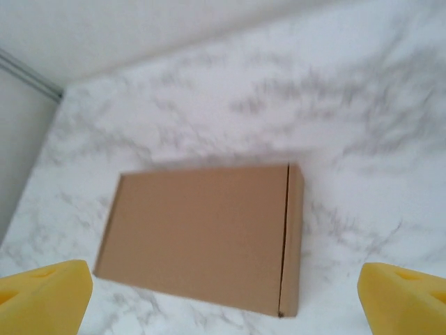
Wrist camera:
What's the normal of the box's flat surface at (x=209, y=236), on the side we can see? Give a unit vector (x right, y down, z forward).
(-0.46, -0.38, -0.80)
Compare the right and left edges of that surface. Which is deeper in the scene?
the left edge
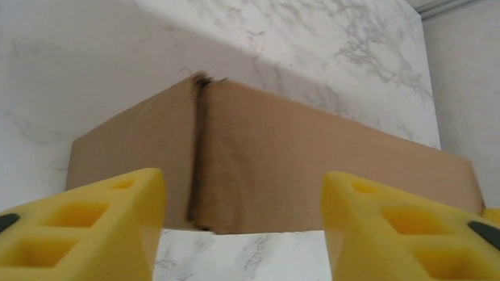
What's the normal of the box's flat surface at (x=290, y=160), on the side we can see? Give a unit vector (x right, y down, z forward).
(0.66, -0.15, -0.73)
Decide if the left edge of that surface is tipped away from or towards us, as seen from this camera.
towards us
